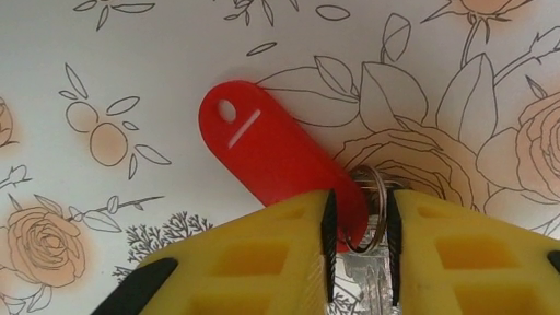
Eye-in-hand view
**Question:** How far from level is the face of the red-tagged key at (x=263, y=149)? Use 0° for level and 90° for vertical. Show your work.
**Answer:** Normal (right, down, forward): [-0.38, 0.38, -0.84]
Up: [-0.35, 0.40, -0.84]
Result: 2 degrees

